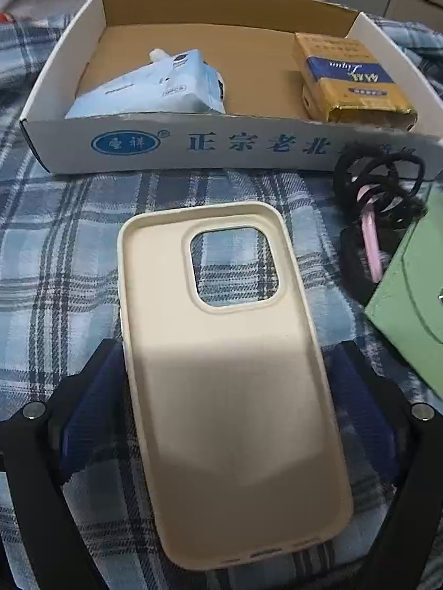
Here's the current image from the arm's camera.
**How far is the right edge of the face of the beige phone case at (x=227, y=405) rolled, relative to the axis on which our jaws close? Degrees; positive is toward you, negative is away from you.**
-3

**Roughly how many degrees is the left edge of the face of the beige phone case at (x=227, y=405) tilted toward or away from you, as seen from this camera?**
Toward me by 4°.

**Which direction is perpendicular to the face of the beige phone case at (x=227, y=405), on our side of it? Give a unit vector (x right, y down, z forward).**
(0.05, -0.35, -0.94)

